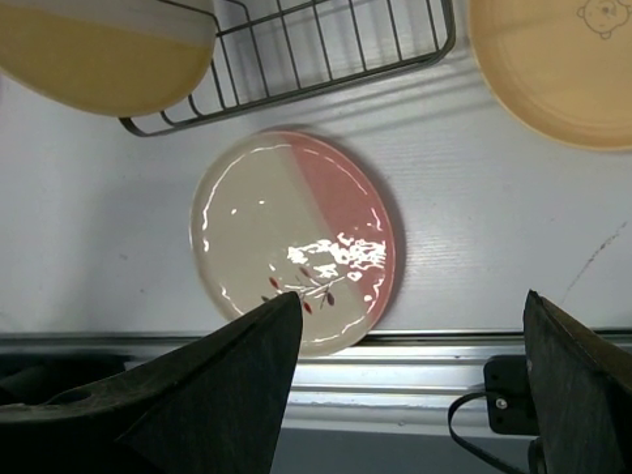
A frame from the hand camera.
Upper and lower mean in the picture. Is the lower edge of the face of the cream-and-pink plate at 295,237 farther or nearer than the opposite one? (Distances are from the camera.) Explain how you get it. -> Normal (right, down, forward): [-0.48, 0.21, -0.85]
Result: farther
